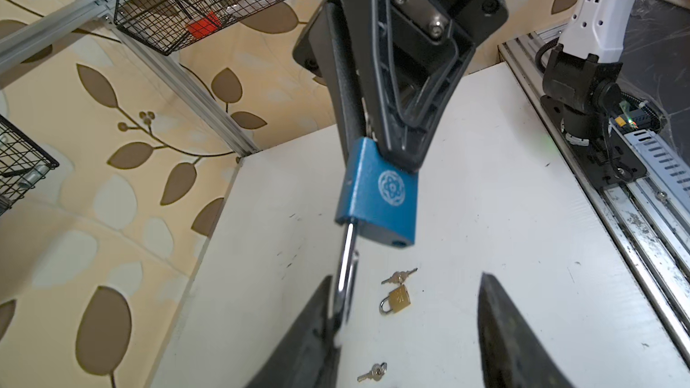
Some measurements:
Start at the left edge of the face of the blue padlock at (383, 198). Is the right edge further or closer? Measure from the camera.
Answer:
further
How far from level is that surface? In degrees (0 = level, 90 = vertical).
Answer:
60°
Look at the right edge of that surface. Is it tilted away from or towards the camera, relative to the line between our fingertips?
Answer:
away
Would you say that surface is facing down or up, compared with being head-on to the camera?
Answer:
up
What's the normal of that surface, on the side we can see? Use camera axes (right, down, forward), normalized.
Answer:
(0.47, -0.30, -0.83)
